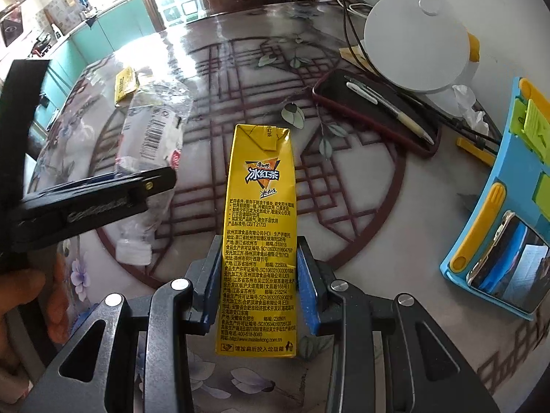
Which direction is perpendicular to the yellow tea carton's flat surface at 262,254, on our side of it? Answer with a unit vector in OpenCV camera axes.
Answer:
[0.14, -0.33, -0.94]
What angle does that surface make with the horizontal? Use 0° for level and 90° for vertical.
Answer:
12°
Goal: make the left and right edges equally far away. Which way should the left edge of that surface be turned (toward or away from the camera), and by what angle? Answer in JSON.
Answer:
{"turn": "away", "degrees": 5}
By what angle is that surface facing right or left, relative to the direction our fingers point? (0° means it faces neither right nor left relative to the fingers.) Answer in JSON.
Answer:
{"direction": "right", "degrees": 4}
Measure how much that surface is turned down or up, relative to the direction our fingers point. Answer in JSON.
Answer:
{"direction": "up", "degrees": 40}
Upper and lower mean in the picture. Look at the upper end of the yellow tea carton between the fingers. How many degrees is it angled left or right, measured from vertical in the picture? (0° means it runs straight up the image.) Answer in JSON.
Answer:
{"direction": "right", "degrees": 1}
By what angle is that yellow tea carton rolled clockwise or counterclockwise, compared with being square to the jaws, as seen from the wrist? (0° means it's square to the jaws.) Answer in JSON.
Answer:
{"direction": "clockwise", "degrees": 1}
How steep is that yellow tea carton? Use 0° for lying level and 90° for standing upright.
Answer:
3°
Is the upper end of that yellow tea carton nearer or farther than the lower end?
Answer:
Farther
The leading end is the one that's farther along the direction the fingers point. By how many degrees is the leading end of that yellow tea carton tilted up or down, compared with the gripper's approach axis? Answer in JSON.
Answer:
{"direction": "up", "degrees": 50}
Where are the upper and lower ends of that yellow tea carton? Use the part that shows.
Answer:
261,124 and 257,358
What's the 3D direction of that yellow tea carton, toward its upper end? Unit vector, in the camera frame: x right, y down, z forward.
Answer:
[-0.01, -0.95, 0.33]
